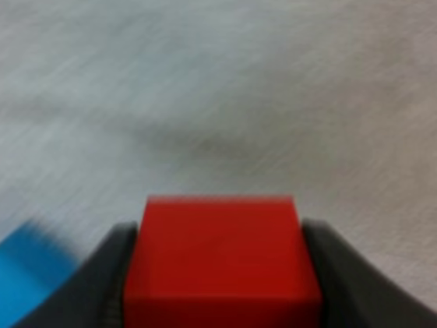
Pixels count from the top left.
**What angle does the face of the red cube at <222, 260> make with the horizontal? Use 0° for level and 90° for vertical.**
70°

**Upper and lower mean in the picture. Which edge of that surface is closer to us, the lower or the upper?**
lower

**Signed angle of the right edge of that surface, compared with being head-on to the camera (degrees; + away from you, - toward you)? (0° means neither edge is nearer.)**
4

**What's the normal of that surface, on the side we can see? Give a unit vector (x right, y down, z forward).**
[0.04, -0.85, -0.52]

